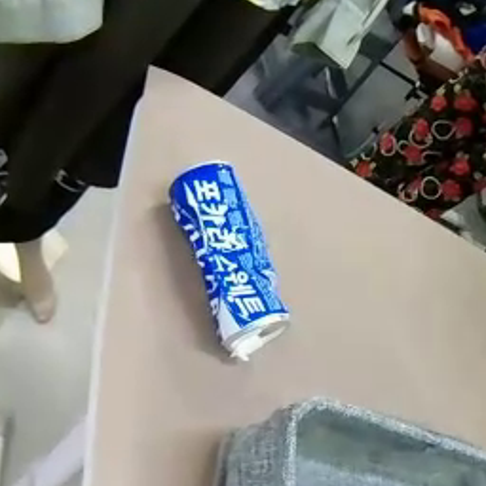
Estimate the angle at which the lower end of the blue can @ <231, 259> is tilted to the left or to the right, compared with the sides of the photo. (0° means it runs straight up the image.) right by 16°
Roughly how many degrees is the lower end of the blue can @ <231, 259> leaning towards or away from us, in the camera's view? towards by 20°
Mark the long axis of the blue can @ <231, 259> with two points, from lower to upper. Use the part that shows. <260, 354> and <204, 163>
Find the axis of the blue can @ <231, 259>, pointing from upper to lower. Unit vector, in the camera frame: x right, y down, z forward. (0.27, 0.89, -0.36)
